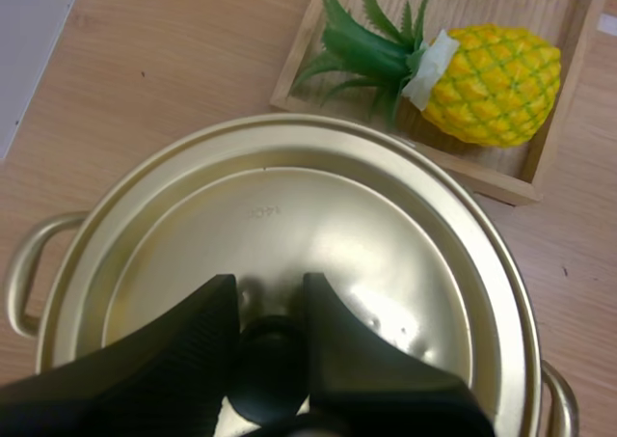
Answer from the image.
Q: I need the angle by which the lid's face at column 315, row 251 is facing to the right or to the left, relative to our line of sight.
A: to the left by 1 deg
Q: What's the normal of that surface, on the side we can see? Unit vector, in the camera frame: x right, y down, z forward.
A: (-0.04, -0.08, -1.00)
